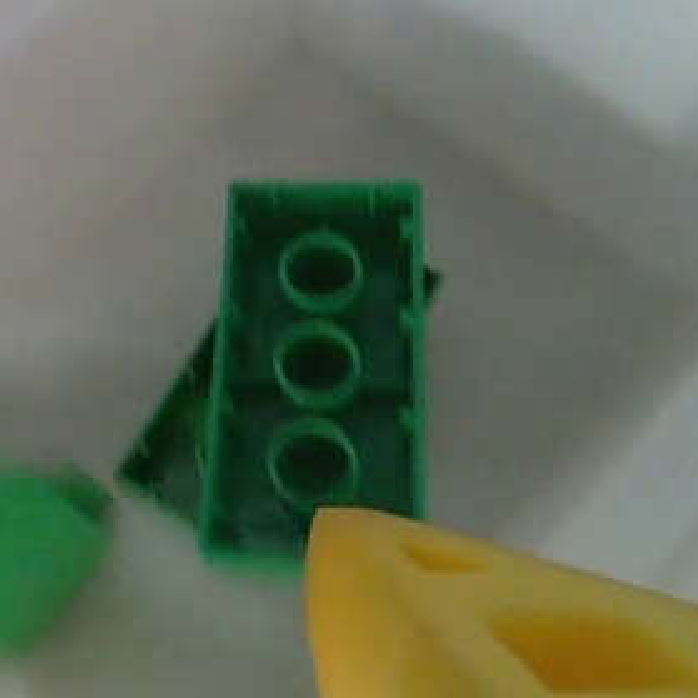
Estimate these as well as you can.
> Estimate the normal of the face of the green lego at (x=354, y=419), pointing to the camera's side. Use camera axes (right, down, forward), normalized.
[-0.06, -0.34, -0.94]
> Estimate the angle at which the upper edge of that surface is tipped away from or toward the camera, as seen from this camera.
Away by 16°.
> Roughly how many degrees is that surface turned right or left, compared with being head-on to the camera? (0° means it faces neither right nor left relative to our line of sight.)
Left by 3°.
